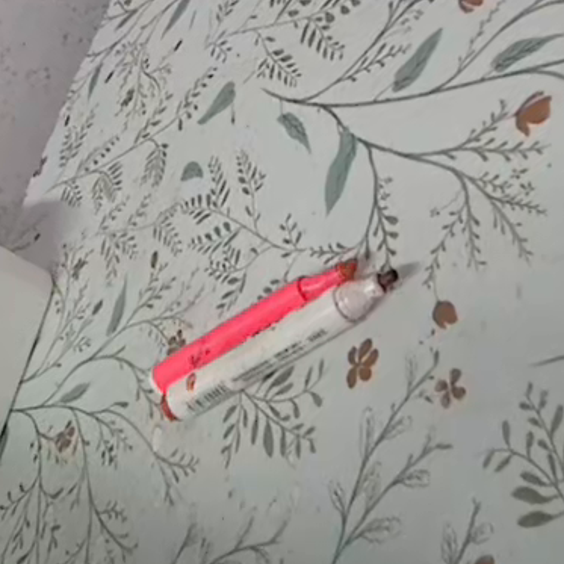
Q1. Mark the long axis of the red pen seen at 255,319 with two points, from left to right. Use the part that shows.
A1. 151,380 and 358,259

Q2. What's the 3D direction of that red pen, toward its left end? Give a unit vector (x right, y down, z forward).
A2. [-0.70, 0.40, 0.59]

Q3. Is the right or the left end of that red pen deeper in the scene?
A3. Left

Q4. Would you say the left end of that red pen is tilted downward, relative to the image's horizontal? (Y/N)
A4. Y

